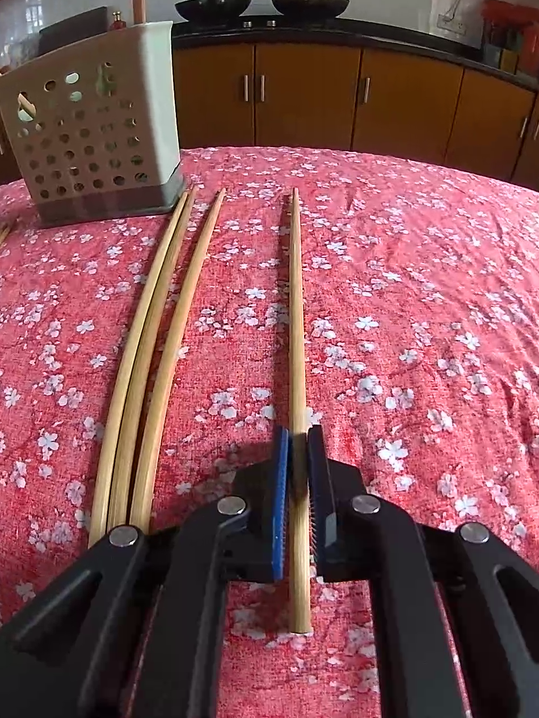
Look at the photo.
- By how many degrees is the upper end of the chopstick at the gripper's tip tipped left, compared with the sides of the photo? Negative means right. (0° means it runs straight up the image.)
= 1
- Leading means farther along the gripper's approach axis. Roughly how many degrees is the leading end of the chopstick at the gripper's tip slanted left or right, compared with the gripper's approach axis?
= 1° left
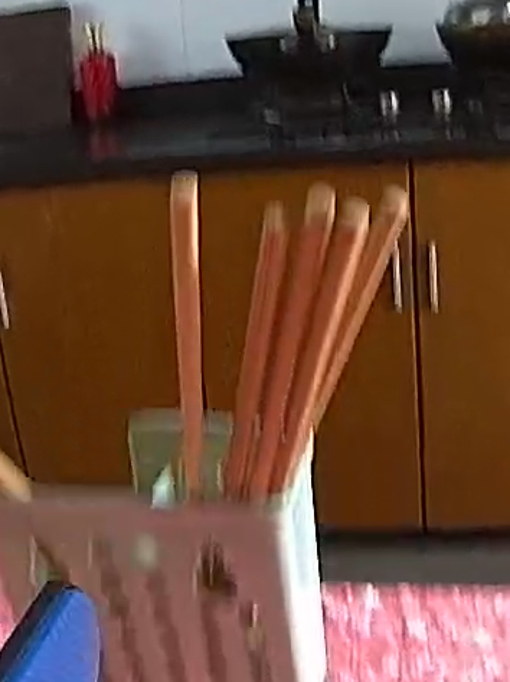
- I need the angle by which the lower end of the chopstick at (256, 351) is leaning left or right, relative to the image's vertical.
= 9° left
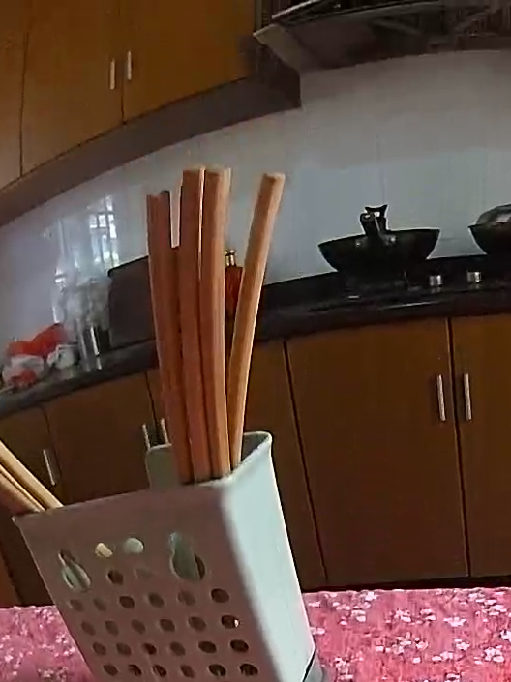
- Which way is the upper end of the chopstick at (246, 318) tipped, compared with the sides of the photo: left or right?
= right
